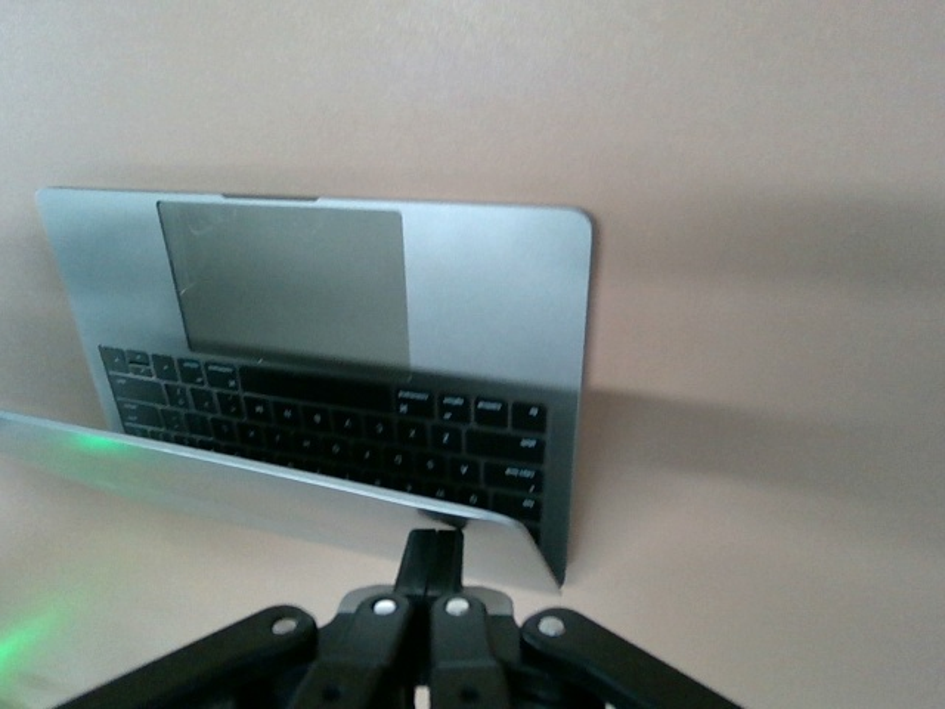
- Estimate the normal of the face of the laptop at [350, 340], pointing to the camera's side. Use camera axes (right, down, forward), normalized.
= (-0.29, 0.39, -0.88)
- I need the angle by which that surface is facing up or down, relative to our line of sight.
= 25° down
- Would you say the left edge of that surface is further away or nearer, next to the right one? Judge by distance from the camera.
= Further away
